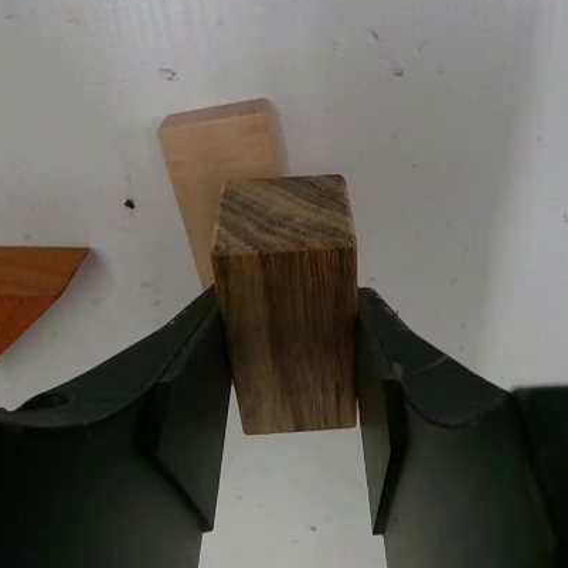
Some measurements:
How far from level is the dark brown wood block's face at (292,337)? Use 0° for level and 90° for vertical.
7°.
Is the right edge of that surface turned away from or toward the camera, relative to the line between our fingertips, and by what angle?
Away from the camera by 3°.
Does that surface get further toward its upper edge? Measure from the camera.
No.
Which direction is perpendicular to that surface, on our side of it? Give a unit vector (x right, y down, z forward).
(0.00, 0.62, -0.79)
